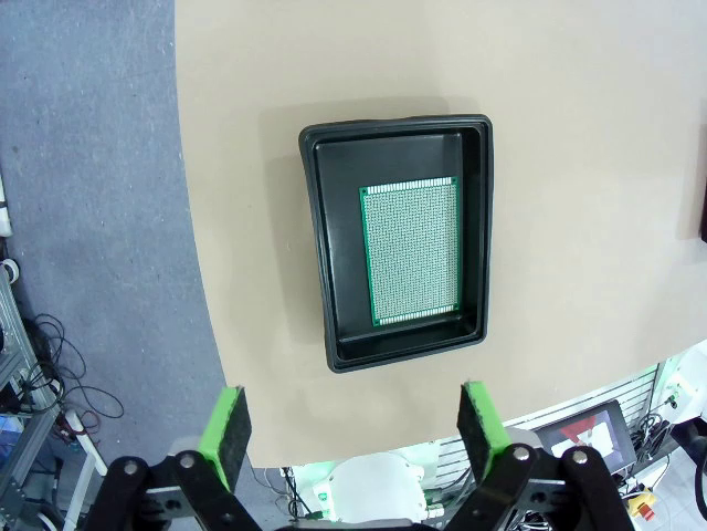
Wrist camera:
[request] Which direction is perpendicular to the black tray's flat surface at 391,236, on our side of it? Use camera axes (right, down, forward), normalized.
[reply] (0.19, 0.36, -0.91)
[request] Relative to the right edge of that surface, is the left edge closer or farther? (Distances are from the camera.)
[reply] Closer
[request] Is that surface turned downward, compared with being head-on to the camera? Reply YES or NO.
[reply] YES
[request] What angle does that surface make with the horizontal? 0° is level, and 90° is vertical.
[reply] 1°
